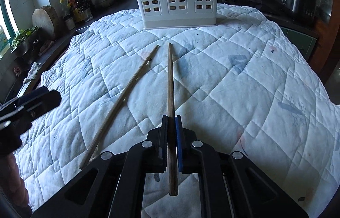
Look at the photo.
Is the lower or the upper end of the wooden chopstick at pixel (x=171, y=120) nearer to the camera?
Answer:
lower
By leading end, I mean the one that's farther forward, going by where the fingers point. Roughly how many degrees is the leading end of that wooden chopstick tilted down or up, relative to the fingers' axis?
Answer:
29 deg up
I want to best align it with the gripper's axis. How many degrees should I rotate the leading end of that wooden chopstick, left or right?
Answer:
turn it 1 deg right
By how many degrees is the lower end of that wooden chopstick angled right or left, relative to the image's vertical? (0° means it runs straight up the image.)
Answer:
1 deg right
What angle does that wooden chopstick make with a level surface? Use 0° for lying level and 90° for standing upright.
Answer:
6 deg
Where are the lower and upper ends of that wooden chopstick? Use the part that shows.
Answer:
(x=173, y=196) and (x=169, y=42)
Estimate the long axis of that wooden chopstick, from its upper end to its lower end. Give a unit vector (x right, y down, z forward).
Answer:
[0.01, 0.80, -0.60]
